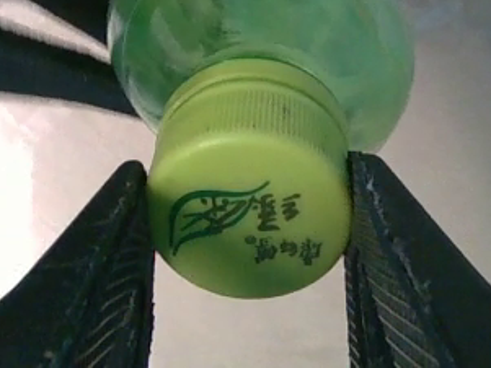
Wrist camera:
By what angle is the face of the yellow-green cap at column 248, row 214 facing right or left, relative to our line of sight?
Left by 3°.

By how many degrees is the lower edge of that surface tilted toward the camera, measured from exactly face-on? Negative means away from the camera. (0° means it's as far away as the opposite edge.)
-36

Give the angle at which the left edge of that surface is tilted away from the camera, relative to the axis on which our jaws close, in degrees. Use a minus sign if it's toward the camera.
2

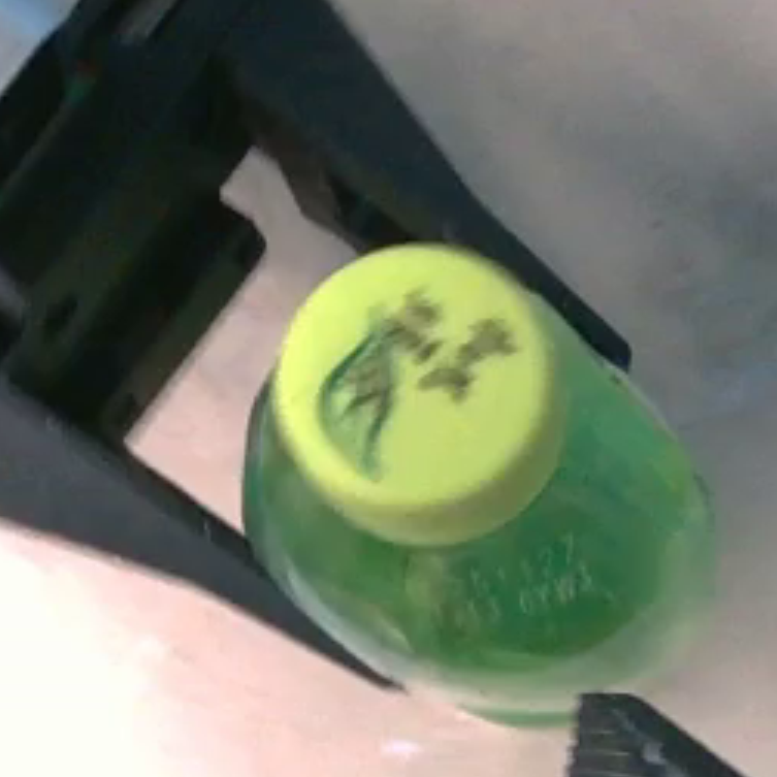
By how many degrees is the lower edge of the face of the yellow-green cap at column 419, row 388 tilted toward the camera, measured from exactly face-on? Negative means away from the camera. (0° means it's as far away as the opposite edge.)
16

